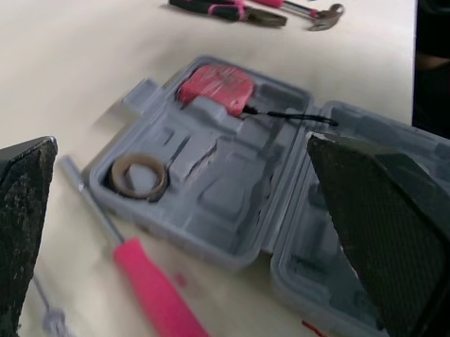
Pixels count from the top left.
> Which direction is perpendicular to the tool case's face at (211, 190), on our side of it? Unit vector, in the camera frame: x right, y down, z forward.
[0.29, -0.66, -0.69]
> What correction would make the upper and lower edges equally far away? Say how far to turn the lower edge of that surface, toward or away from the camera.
Turn it away from the camera by 40 degrees.
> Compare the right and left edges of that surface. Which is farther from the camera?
Right.
